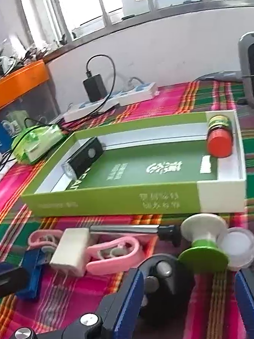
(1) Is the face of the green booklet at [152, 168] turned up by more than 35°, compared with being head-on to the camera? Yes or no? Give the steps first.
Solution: Normal (right, down, forward): (-0.31, -0.80, -0.52)
Result: yes
